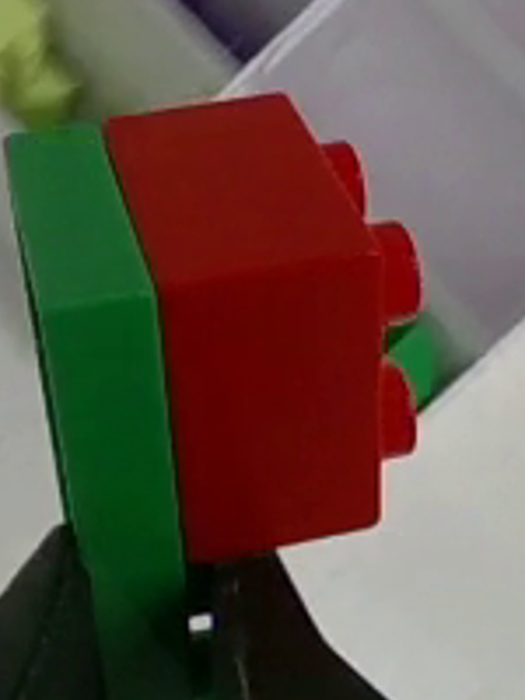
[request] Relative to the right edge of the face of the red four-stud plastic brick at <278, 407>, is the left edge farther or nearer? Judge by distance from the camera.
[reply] Nearer
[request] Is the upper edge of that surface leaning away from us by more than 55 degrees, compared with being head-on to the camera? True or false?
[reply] False
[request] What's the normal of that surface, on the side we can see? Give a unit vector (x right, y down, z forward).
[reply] [0.28, 0.53, -0.80]
